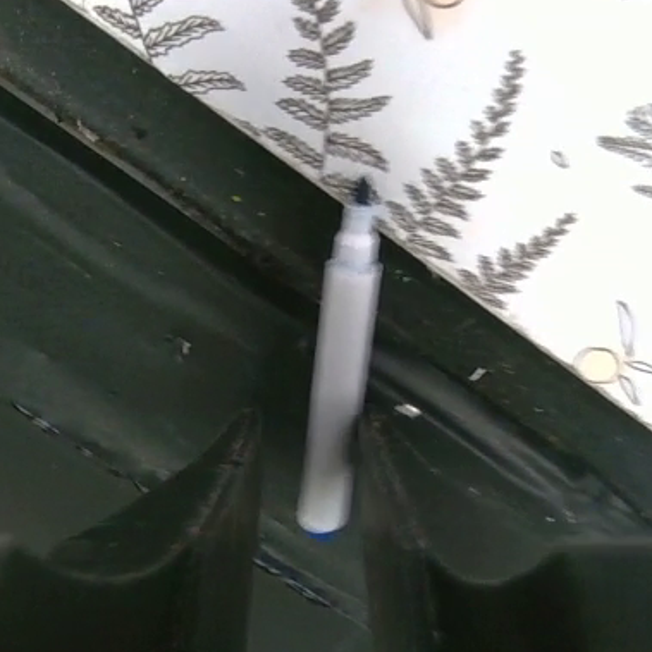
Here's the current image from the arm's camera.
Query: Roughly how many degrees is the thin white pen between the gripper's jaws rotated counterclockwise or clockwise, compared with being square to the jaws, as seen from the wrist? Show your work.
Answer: Ends: upper (367, 178); lower (318, 536)
Axis, lower to upper (right, down, forward): x=0.10, y=-0.87, z=-0.48
Fingers: x=0.00, y=-0.75, z=0.66
Result: CW by 6°
